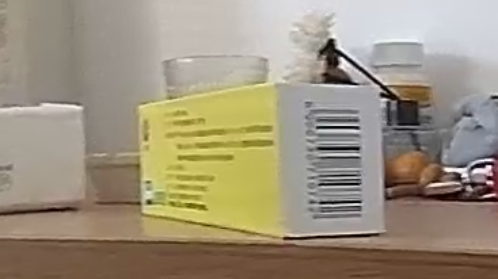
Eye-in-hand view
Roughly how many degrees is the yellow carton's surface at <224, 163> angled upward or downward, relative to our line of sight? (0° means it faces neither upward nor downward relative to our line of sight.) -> down by 4°
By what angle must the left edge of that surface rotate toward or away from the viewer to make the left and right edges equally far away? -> turn it toward the viewer by 68°
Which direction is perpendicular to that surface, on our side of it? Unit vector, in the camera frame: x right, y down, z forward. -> [-0.92, 0.01, -0.39]
